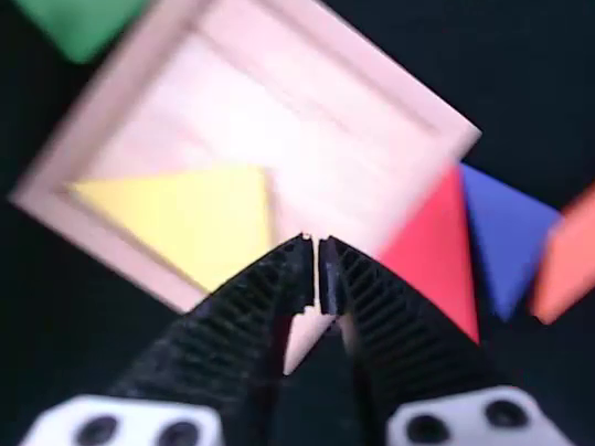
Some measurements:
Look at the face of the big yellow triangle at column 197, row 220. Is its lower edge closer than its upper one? No
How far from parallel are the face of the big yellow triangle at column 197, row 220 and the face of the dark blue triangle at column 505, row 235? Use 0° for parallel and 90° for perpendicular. 3 degrees
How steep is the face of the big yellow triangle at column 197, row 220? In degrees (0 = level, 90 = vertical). 1 degree
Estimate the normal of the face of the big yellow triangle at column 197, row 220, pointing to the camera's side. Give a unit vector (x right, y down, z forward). x=0.00, y=0.18, z=-0.98
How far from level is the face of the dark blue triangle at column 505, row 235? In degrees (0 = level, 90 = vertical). 1 degree
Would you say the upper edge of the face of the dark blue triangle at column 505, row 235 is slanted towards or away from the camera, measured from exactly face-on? Towards the camera
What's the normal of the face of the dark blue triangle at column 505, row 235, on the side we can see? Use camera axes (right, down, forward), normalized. x=-0.04, y=0.18, z=-0.98
